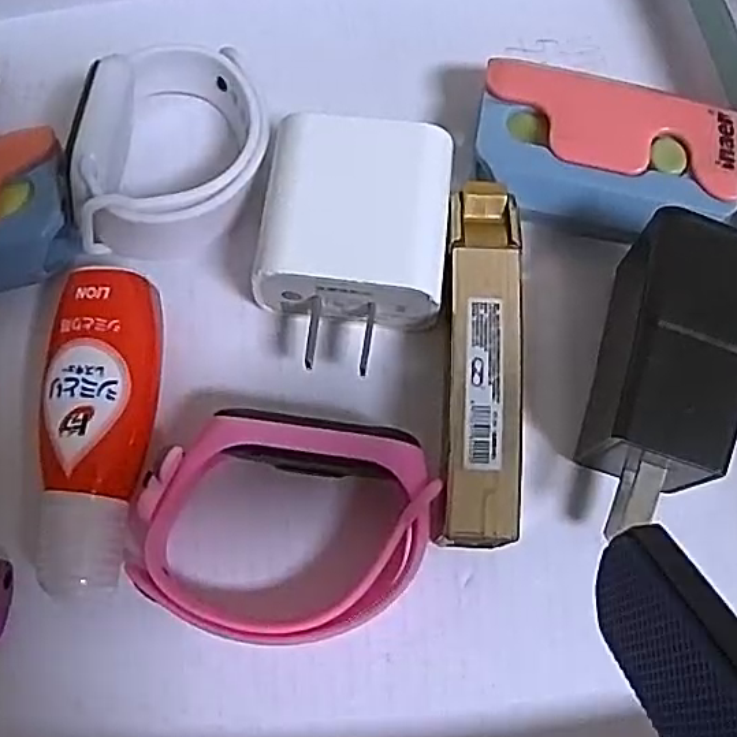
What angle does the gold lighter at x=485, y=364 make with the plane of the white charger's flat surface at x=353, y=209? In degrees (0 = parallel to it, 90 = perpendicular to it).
1°
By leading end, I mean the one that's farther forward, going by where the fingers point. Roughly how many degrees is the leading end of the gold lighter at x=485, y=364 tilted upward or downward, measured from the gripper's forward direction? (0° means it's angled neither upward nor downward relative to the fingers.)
54° up
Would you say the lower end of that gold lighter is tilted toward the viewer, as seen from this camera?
yes
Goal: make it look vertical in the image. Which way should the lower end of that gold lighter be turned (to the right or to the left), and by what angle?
turn it 1° right
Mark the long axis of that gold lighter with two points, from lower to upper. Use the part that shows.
x=478, y=549 and x=485, y=179
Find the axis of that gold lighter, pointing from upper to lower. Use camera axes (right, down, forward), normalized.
x=-0.06, y=0.96, z=-0.28
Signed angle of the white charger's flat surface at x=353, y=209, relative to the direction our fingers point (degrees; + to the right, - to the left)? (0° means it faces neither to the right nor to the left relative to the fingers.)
-7
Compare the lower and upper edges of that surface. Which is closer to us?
lower
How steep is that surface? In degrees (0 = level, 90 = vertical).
2°
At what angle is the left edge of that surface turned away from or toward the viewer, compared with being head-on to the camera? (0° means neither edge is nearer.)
1° toward
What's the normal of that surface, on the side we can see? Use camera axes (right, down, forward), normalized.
x=0.04, y=-0.26, z=-0.97
